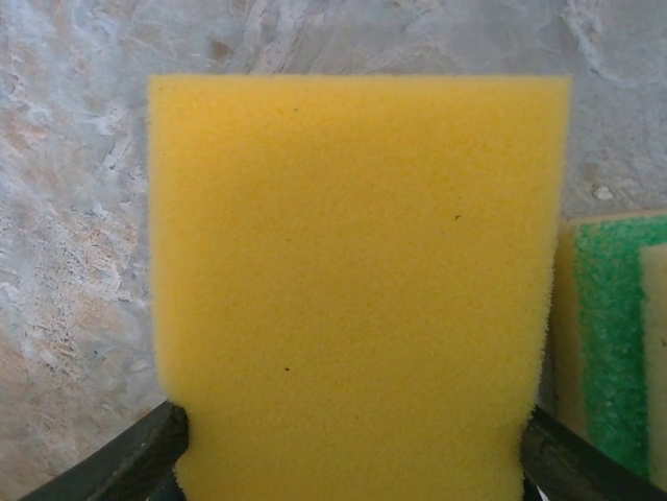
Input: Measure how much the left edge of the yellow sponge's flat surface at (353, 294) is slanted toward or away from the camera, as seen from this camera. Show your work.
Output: Normal (right, down, forward): [-0.09, 0.18, -0.98]
Result: 2° away from the camera
